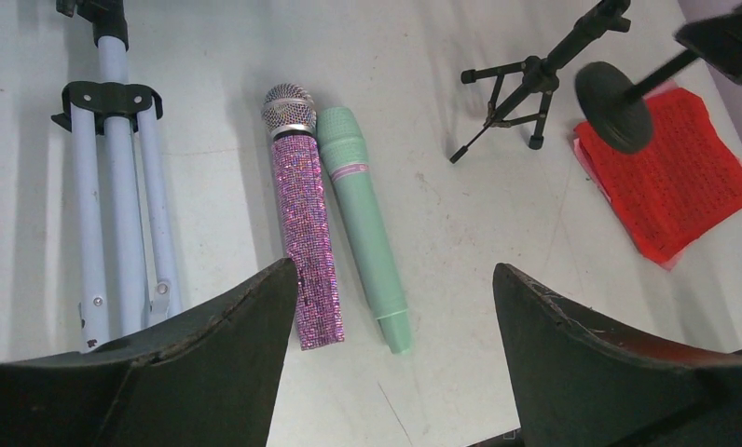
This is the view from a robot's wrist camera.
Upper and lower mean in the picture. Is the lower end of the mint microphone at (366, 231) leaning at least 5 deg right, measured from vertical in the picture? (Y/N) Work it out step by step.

Ends: lower (402, 353); upper (330, 108)
Result: Y

